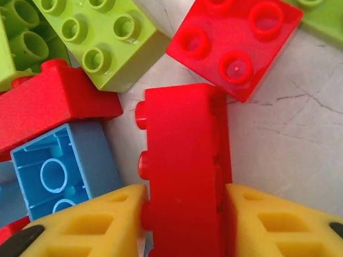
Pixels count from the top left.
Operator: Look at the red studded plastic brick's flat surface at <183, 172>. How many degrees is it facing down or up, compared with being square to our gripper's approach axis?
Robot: Up by 27°
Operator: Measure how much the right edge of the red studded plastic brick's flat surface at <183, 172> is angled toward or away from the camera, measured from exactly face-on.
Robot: Toward the camera by 14°
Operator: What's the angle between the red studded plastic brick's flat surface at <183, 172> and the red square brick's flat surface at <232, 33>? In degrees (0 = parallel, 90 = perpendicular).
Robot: 6°
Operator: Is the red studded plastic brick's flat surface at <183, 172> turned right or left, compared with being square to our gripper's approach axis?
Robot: Left
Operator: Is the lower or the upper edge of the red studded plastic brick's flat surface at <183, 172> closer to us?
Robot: The upper edge
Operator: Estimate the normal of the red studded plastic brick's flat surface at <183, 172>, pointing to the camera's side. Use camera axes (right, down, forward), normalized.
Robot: x=-0.27, y=0.10, z=-0.96
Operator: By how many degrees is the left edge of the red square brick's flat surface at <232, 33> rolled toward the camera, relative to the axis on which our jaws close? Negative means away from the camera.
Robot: -18
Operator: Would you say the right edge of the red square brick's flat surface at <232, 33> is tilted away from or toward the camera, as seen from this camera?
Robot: Toward the camera
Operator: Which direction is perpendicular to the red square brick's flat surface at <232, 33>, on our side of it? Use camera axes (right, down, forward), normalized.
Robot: x=-0.36, y=0.07, z=-0.93
